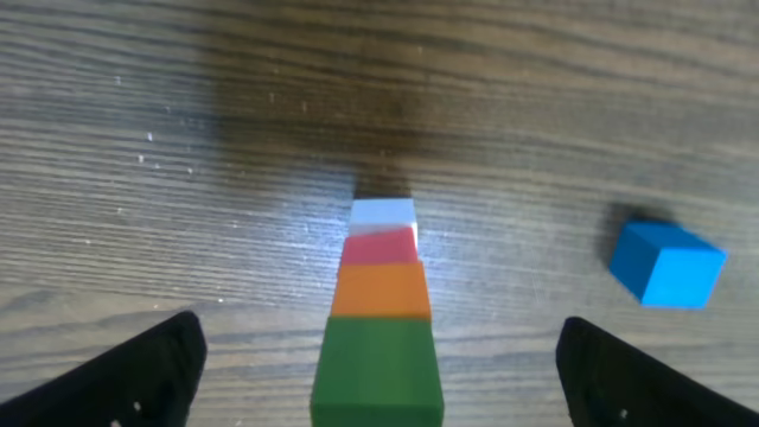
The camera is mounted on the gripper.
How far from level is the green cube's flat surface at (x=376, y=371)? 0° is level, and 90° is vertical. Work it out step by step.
Normal (right, down, forward): x=-0.01, y=-0.91, z=-0.41
Up: x=-0.01, y=0.36, z=-0.93
Result: 87°
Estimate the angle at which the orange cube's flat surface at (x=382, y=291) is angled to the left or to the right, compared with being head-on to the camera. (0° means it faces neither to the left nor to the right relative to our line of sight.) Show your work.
Normal (right, down, forward): x=-0.03, y=-0.92, z=-0.40
Result: left by 2°
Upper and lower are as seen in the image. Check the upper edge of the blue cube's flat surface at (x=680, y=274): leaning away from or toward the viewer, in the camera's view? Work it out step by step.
Normal (right, down, forward): x=-0.03, y=0.35, z=-0.94
Result: toward
